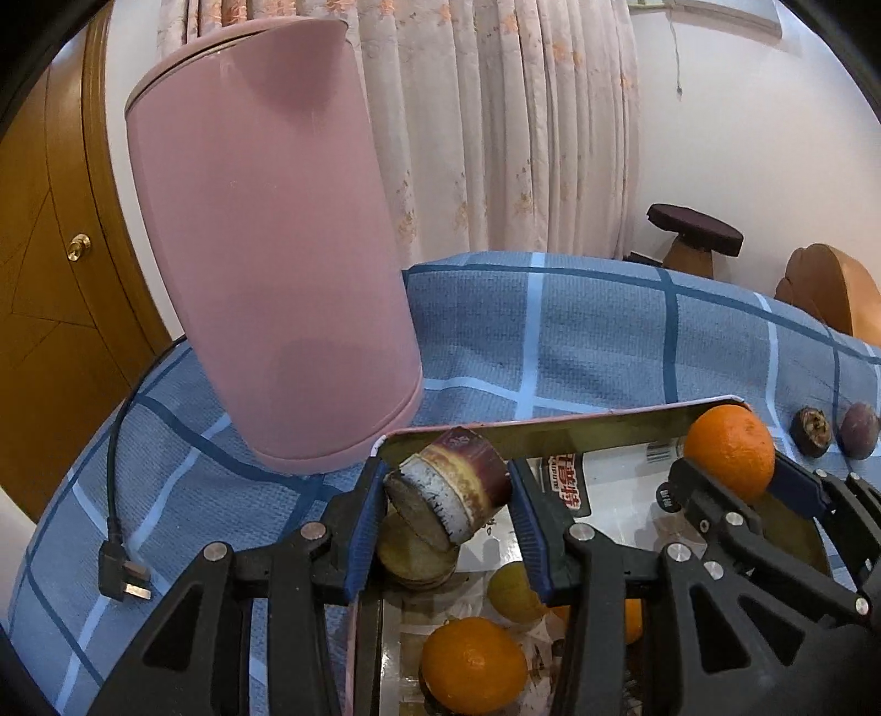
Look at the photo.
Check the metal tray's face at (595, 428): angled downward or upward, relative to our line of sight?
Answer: down
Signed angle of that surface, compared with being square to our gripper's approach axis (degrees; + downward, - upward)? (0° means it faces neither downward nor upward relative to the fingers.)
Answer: 32
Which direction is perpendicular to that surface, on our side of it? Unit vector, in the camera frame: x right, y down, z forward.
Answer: [0.01, 0.70, -0.72]
